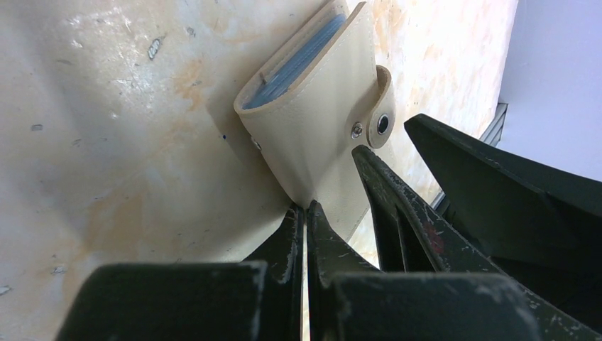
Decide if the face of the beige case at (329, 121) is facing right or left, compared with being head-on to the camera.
right
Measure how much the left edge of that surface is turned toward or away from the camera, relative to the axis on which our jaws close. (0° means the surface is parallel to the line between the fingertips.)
toward by 51 degrees
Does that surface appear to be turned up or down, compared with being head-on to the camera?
down
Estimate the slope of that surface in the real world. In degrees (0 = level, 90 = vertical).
6 degrees
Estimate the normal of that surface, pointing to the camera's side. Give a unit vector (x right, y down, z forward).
[0.77, 0.32, -0.55]
